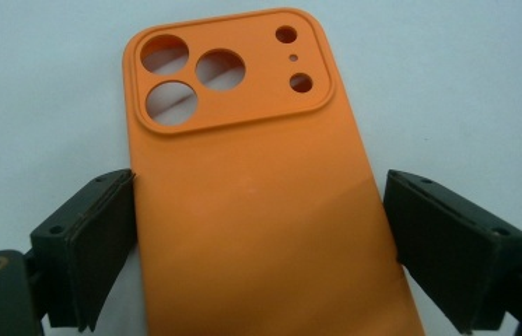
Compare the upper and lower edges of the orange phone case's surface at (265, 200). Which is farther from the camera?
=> The upper edge.
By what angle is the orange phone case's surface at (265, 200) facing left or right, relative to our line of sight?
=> Right by 7 degrees.
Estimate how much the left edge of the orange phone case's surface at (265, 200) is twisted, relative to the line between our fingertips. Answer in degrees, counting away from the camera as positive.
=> 1
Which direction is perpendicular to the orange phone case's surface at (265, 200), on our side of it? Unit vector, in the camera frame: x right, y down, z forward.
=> (0.10, -0.28, -0.96)
